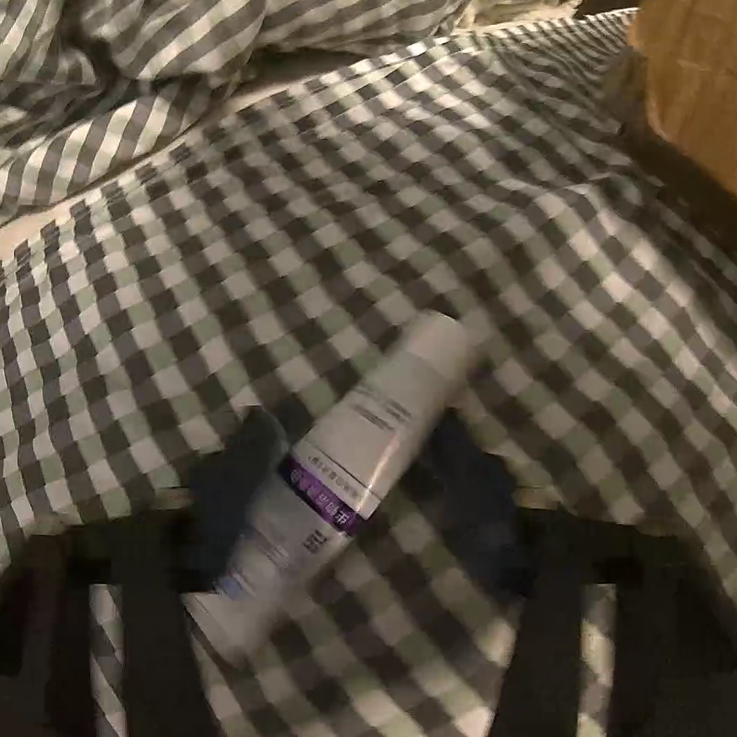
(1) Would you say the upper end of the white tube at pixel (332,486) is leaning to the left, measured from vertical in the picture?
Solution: Nope.
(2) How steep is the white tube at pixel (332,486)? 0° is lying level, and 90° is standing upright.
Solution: 3°.
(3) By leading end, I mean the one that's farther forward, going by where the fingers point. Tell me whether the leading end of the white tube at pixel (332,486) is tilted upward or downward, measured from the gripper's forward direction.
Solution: Upward.
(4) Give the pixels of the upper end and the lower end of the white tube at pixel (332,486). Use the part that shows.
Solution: (450,317) and (204,642)
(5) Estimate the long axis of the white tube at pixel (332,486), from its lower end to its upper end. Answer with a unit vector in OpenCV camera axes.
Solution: (0.57, -0.78, 0.27)
